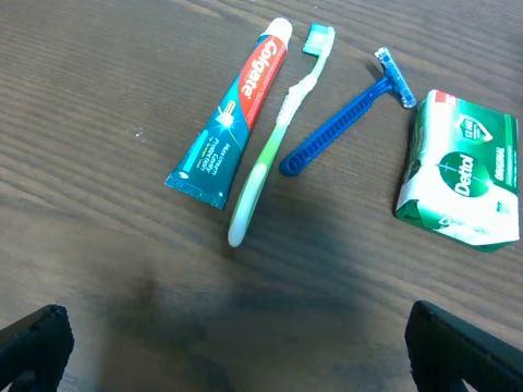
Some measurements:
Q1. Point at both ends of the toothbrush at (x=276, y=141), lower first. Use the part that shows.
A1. (x=224, y=242) and (x=333, y=28)

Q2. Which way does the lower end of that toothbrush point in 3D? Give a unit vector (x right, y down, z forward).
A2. x=-0.38, y=0.78, z=-0.49

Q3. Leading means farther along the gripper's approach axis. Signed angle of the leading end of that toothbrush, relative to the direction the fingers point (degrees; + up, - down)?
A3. 34

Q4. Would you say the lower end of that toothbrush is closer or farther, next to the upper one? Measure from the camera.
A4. Closer.

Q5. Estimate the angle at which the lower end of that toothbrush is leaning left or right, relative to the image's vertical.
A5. 27° left.

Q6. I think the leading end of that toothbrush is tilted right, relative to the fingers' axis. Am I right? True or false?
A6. True.

